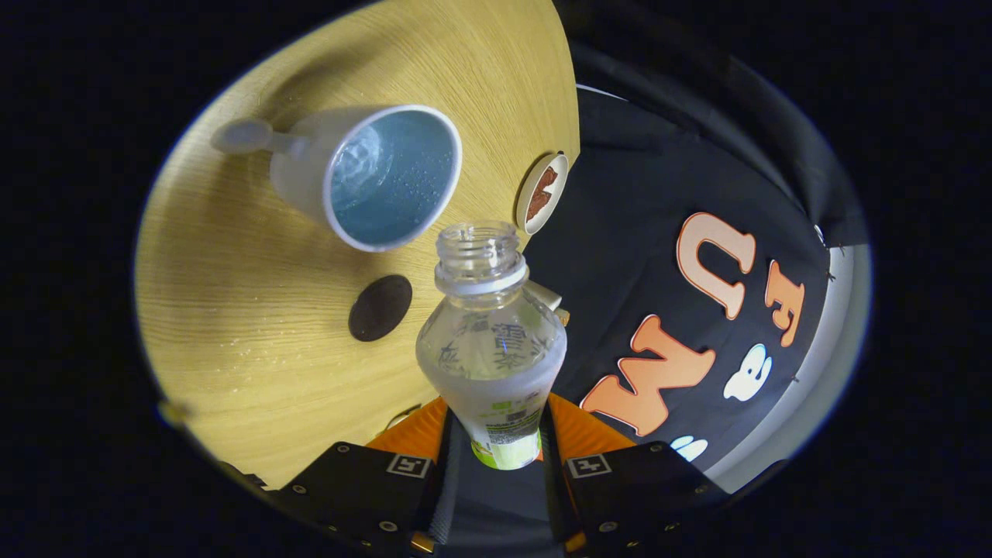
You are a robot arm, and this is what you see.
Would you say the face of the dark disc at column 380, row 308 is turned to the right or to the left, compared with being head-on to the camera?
To the right.

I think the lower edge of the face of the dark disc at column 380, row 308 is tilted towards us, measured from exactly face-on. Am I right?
No.

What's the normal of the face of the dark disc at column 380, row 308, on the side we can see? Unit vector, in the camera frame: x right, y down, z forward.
x=0.87, y=0.41, z=-0.28

